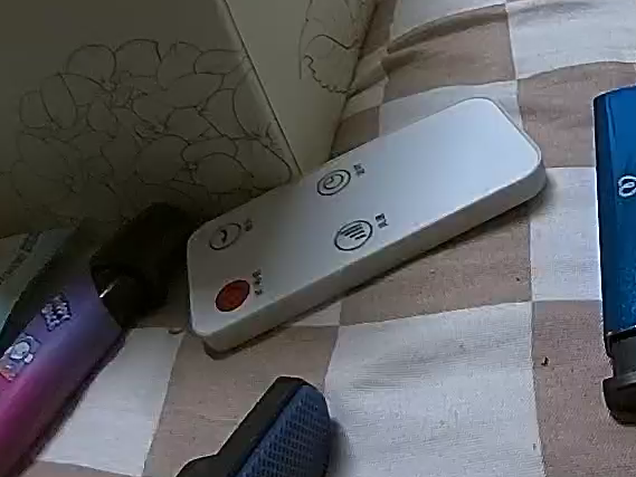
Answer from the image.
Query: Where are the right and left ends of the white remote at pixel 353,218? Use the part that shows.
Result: 530,132 and 182,307
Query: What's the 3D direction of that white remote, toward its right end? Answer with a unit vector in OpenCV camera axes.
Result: [0.89, -0.44, -0.09]
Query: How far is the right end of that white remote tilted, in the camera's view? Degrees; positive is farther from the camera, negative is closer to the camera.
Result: -2
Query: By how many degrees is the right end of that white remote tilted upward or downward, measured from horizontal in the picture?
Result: 27 degrees upward
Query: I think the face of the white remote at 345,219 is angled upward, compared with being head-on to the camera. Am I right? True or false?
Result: True
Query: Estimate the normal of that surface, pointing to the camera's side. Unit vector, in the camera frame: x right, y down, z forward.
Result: [-0.40, -0.68, -0.62]
